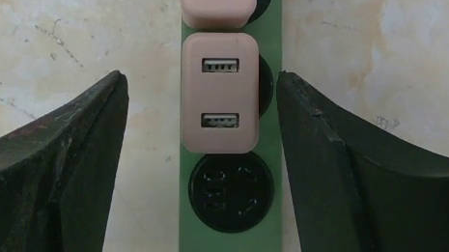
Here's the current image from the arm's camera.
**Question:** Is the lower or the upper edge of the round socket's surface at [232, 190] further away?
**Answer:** lower

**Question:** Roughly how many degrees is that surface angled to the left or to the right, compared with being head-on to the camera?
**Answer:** right by 6°

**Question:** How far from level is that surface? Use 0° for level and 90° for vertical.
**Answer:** 10°

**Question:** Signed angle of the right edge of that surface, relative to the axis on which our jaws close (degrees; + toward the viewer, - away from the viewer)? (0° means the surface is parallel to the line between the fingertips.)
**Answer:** -3

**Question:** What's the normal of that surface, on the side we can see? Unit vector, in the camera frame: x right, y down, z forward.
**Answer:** x=0.08, y=0.32, z=-0.94

